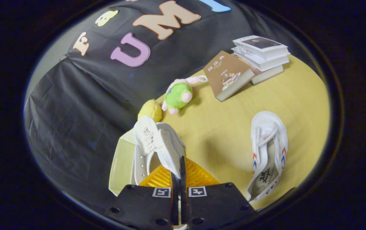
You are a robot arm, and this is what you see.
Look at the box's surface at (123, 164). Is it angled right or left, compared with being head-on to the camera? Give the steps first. Normal (right, down, forward): x=0.71, y=-0.48, z=-0.52
Result: right
